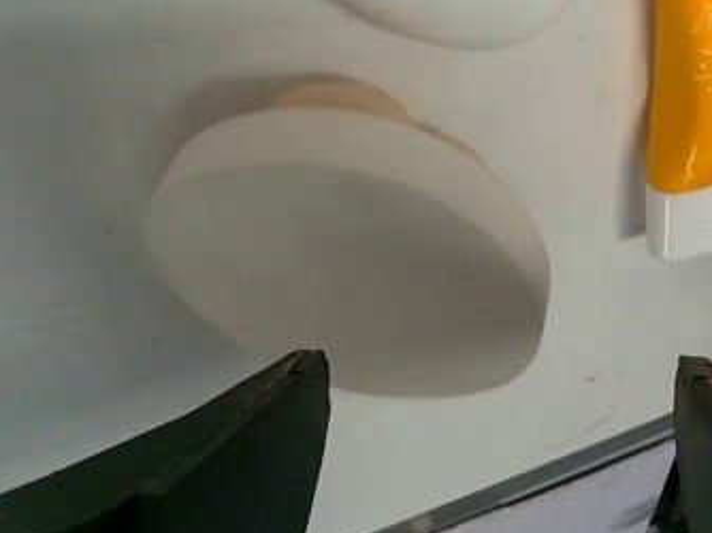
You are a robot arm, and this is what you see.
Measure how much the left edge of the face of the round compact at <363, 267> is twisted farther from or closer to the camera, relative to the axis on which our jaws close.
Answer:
Farther by 5 deg
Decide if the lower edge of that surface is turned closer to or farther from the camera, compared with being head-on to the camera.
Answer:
Farther
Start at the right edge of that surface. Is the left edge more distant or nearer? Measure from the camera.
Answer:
More distant
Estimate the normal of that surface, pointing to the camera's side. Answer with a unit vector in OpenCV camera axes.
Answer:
x=-0.24, y=0.71, z=-0.66
